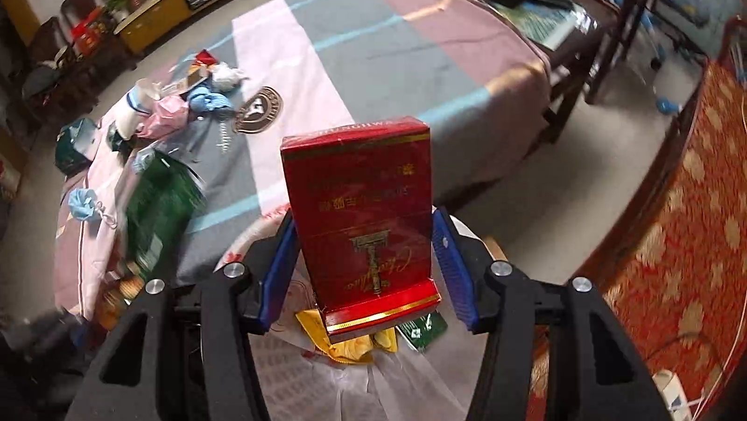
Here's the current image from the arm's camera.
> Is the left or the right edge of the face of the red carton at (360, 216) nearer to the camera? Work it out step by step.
Normal (right, down, forward): x=0.28, y=0.40, z=-0.87
Result: left
